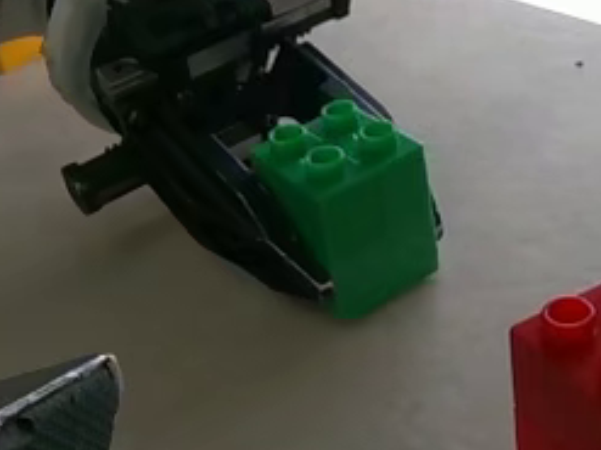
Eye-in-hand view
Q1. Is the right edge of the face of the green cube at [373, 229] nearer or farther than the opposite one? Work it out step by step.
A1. Normal (right, down, forward): [0.45, 0.33, -0.83]
Result: farther

